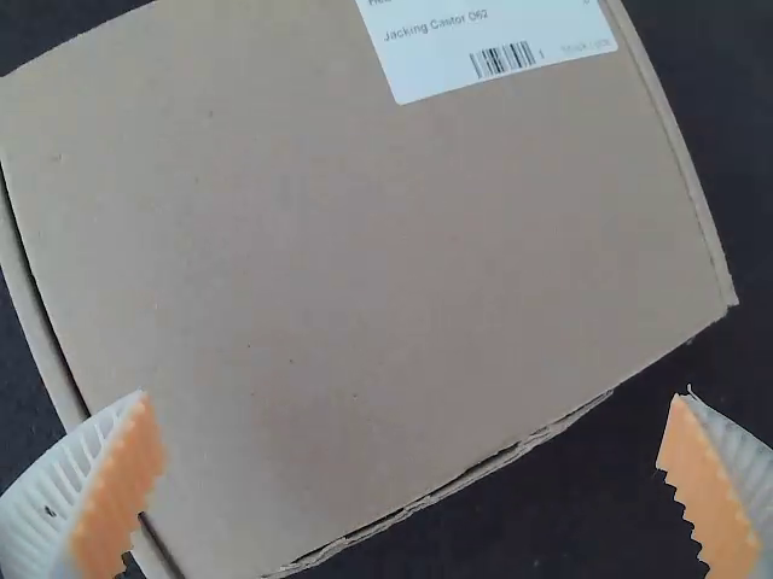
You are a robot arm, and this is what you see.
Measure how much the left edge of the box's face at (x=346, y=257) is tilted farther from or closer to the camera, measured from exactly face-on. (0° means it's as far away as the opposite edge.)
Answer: Closer to the camera by 9 degrees
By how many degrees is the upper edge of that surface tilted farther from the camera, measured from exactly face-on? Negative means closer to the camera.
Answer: 7
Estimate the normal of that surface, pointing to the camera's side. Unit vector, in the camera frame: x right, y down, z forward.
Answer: x=0.22, y=-0.08, z=-0.97
